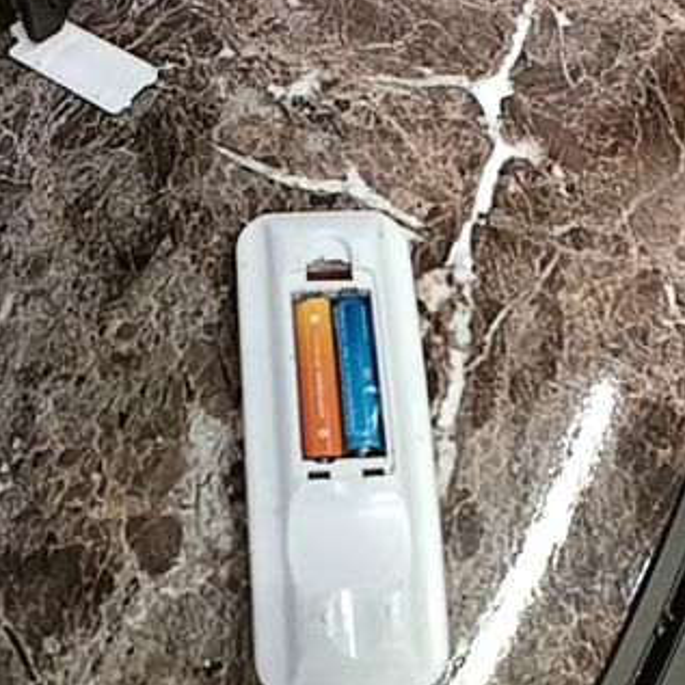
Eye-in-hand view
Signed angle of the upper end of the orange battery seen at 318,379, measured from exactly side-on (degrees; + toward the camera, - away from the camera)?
-17
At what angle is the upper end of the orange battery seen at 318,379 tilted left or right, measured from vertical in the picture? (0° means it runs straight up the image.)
Left by 5 degrees
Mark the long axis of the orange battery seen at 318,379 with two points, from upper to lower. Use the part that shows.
310,298 and 325,459
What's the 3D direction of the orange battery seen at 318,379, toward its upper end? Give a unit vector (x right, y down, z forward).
(-0.10, -0.94, 0.33)
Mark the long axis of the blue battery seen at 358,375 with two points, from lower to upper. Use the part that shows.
365,455 and 350,294
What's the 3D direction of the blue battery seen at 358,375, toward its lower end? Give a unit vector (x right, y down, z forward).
(0.08, 0.94, -0.33)
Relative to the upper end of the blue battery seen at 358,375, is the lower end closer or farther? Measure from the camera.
Closer
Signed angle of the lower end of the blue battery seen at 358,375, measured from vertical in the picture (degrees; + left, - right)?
-5
